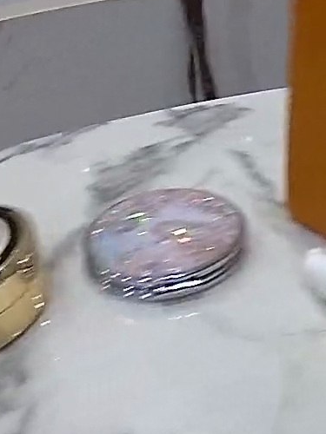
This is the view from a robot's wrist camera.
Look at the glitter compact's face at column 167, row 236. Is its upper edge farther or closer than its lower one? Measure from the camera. Farther.
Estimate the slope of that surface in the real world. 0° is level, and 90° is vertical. 2°.
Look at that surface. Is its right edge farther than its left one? No.
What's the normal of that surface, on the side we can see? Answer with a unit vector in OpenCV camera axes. (-0.11, -0.84, -0.54)
